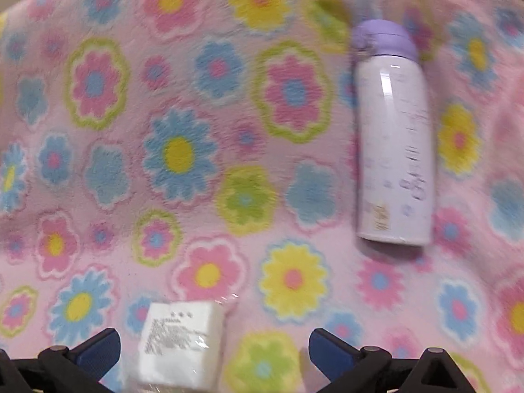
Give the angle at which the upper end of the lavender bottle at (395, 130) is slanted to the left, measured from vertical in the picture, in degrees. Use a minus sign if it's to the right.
5

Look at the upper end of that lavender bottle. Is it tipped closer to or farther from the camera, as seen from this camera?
Farther from the camera.

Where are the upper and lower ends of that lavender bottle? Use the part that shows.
(376, 19) and (395, 244)

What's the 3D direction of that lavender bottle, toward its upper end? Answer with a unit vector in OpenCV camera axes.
x=0.06, y=-0.99, z=0.13

